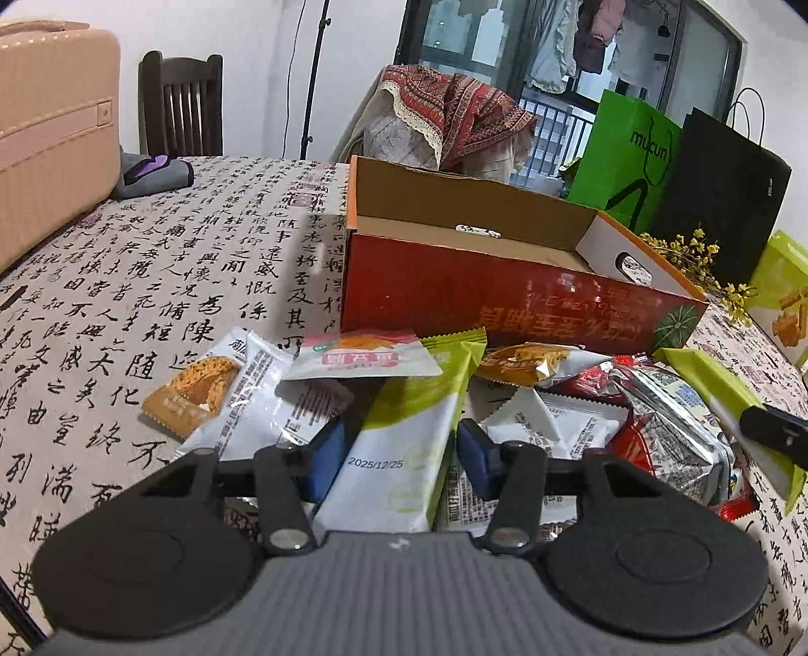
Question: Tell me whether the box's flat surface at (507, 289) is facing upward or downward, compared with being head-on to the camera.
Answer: Down.

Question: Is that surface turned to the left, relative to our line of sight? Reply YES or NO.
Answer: NO

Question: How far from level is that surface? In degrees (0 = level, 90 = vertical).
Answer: 87 degrees.

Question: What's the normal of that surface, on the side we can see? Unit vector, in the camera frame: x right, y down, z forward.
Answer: x=0.10, y=0.64, z=-0.76

